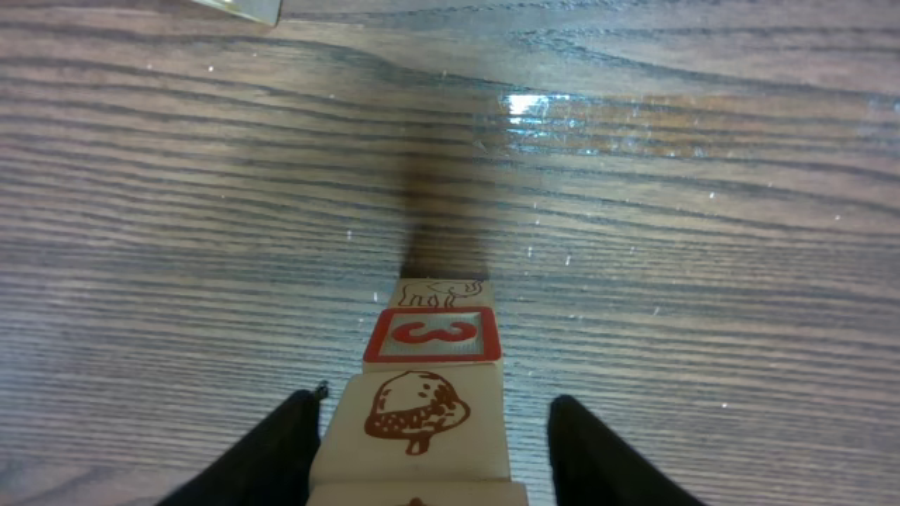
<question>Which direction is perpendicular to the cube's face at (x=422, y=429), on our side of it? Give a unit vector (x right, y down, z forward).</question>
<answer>(-0.05, -0.95, -0.32)</answer>
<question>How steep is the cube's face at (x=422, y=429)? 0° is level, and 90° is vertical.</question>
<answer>86°.</answer>
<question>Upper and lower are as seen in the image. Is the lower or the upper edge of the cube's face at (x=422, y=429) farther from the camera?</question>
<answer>Upper.</answer>
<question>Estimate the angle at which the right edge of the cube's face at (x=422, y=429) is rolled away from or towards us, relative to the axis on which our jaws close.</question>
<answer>3° towards.</answer>
